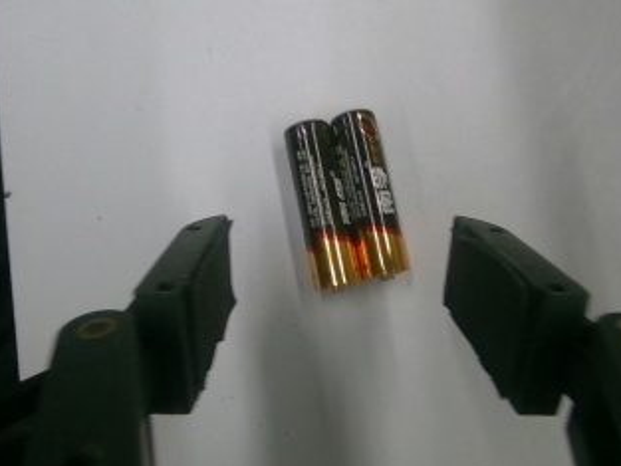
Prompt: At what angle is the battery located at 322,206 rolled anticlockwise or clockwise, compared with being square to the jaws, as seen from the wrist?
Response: 12° anticlockwise.

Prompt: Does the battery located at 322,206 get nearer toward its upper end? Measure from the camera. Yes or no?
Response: No.

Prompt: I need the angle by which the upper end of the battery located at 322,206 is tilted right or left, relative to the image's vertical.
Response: 12° left.

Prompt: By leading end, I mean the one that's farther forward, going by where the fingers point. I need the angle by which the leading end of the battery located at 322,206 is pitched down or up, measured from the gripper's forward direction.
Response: 66° up.

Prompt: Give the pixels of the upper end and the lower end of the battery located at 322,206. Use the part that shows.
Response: 305,121 and 339,290

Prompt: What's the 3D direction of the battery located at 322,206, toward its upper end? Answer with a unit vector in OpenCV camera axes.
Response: [-0.19, -0.97, 0.11]

